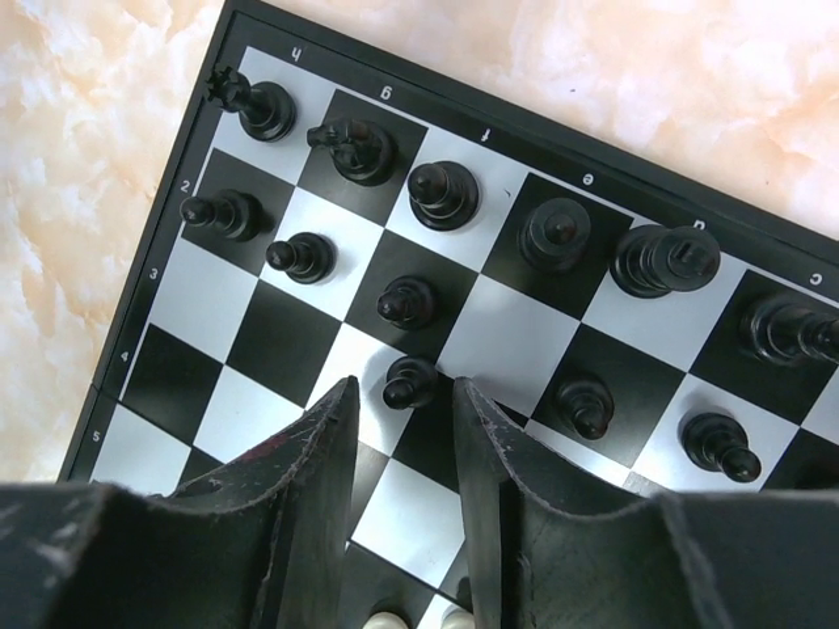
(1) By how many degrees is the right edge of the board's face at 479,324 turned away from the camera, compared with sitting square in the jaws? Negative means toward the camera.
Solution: -13
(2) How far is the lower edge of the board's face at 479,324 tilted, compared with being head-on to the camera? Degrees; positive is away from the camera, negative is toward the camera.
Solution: 6
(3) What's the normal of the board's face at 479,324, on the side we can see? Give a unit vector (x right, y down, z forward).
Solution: [-0.21, 0.08, -0.97]
